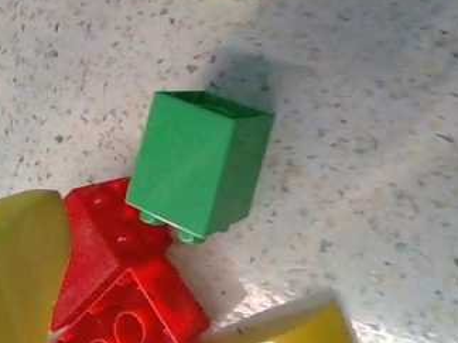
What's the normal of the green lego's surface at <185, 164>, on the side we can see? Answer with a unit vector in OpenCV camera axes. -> [-0.45, 0.13, -0.88]
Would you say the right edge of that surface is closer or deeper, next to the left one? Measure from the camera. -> closer
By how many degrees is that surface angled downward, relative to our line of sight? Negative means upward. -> 7
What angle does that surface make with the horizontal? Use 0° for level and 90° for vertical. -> 1 deg
